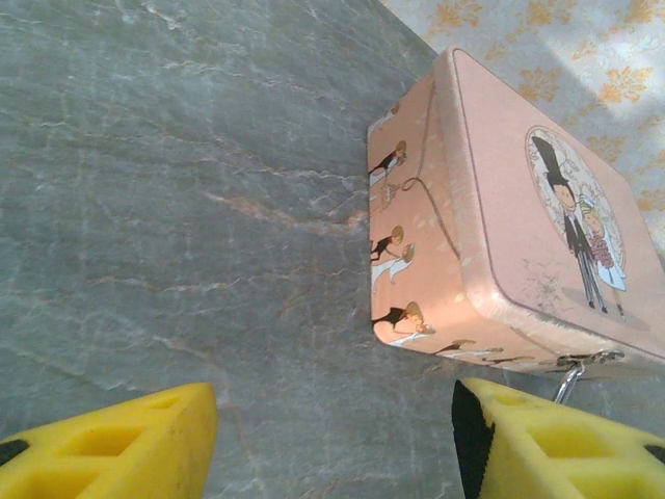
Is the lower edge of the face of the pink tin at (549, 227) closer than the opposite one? Yes.
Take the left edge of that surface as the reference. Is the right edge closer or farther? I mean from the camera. Farther.
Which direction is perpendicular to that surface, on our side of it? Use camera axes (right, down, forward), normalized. [0.57, -0.36, -0.74]
